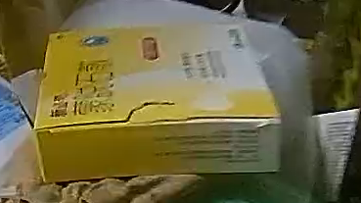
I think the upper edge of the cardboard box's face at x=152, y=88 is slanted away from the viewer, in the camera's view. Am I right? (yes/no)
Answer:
Yes.
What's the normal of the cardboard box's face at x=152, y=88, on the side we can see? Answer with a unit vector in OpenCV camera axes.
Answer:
x=-0.02, y=-0.88, z=-0.47
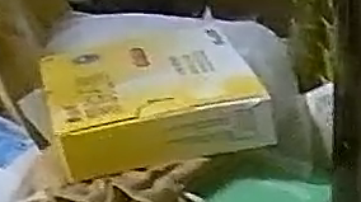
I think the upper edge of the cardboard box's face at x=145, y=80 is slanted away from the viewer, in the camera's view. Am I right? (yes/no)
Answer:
Yes.
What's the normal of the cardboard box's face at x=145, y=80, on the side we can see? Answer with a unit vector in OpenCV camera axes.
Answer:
x=-0.15, y=-0.90, z=-0.42
